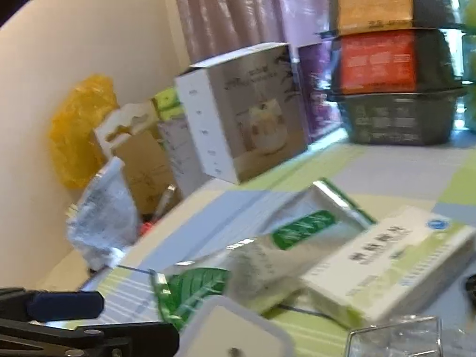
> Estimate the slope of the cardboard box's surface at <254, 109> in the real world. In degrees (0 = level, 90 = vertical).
89°
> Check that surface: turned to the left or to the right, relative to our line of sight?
right
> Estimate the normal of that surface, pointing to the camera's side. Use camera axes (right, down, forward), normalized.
x=0.45, y=0.16, z=-0.88
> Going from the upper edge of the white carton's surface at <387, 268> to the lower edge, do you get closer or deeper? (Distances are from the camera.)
closer
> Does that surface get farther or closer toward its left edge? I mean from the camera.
farther
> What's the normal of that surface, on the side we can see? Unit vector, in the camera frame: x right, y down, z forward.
x=-0.33, y=-0.89, z=-0.31
